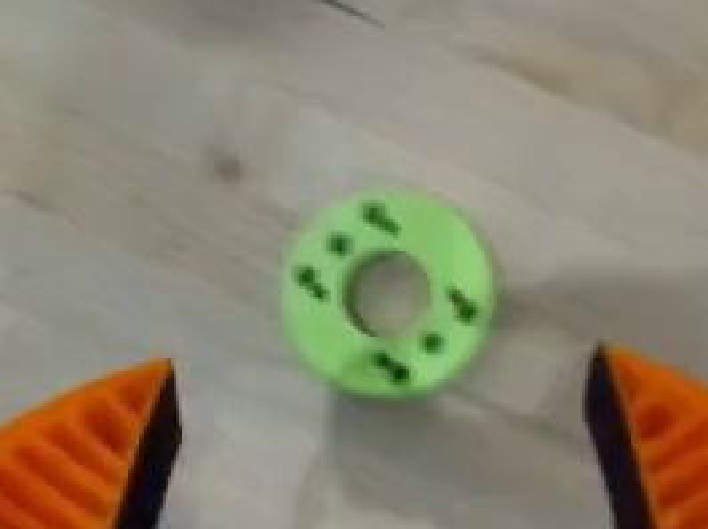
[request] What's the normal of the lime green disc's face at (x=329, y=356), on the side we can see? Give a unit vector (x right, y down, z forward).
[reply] x=-0.13, y=-0.07, z=-0.99
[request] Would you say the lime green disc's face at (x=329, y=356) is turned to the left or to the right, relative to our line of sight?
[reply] left
